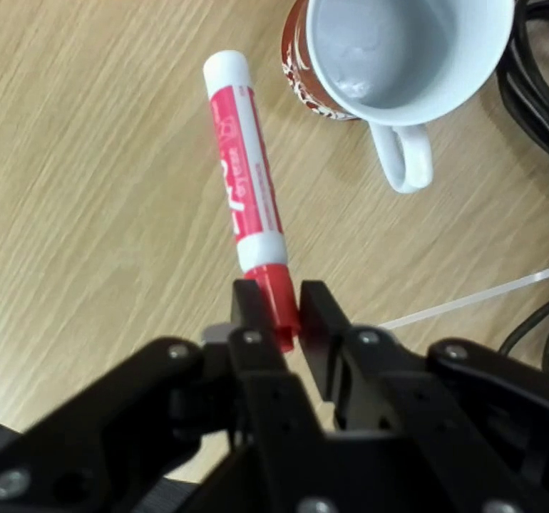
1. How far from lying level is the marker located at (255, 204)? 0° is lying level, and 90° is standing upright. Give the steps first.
Ends: lower (286, 351); upper (223, 51)
Axis, upper to lower (right, down, forward): x=0.20, y=0.92, z=-0.34
Up: x=0.10, y=0.25, z=-0.96
Result: 35°
